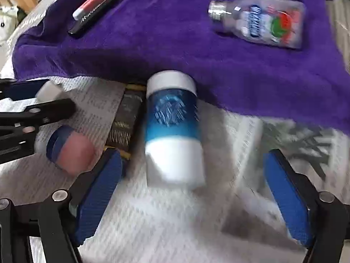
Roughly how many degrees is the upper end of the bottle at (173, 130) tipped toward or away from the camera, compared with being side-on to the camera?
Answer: Away from the camera by 23°
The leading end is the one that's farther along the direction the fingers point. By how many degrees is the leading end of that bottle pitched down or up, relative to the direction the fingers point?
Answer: Up by 45°
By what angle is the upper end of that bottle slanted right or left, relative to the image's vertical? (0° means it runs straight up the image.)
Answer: Left by 3°
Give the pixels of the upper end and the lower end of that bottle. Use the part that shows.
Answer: (171, 70) and (177, 191)
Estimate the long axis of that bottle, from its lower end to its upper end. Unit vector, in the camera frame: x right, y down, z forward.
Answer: (-0.05, -0.93, 0.35)
